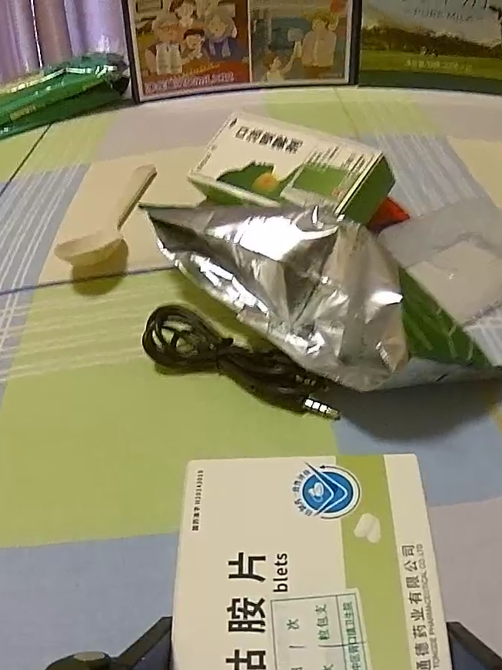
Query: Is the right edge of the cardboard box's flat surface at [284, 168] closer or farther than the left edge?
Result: closer
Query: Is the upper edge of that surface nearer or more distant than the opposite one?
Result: more distant
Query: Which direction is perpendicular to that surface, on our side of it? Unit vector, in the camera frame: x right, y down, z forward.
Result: x=-0.44, y=-0.34, z=-0.83
